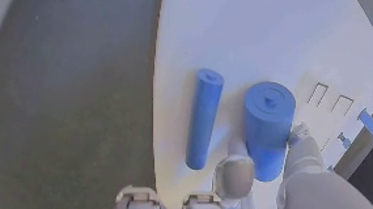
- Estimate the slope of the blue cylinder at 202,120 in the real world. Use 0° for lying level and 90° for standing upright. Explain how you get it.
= Ends: lower 194,169; upper 213,70
Axis, upper to lower (right, down, forward): [-0.14, 0.86, 0.49]
Up: [0.30, 0.49, -0.82]
Result: 1 degree
